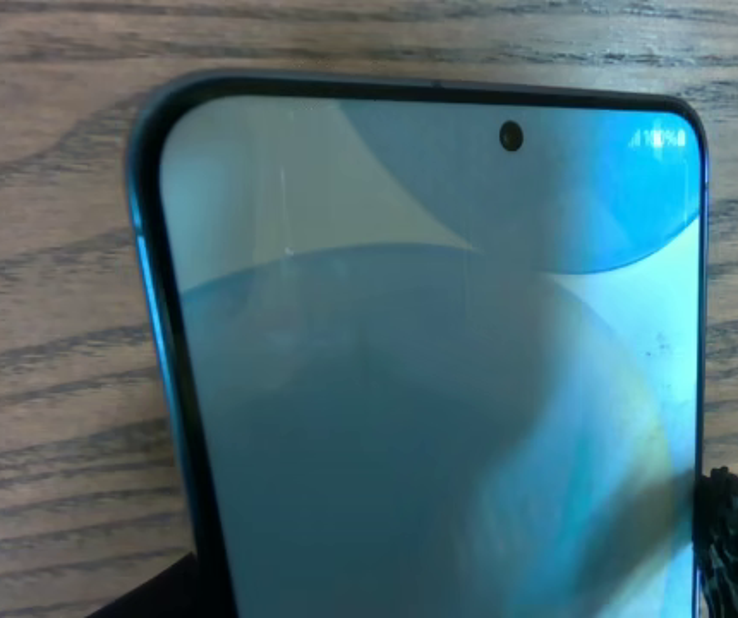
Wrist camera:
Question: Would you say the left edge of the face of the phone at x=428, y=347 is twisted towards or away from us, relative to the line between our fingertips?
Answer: towards

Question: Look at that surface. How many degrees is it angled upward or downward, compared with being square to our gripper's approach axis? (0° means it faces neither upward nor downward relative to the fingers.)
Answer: 16° up

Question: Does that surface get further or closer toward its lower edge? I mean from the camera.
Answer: further

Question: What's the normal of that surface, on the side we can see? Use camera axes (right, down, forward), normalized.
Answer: x=0.03, y=0.17, z=-0.98

